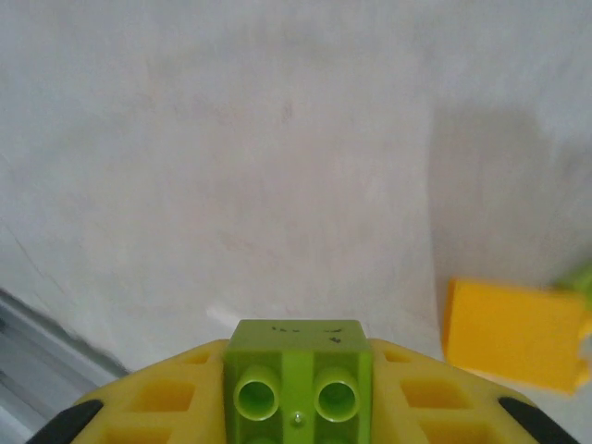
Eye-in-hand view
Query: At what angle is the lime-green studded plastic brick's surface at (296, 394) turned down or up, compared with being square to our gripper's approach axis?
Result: 27° up
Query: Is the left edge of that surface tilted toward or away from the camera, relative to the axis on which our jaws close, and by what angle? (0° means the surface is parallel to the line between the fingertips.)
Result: 1° away
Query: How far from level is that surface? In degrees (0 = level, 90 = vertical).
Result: 19°
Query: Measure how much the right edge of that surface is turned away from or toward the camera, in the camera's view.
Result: 1° toward
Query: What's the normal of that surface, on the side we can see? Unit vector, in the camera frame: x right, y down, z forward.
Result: (-0.01, -0.01, -1.00)
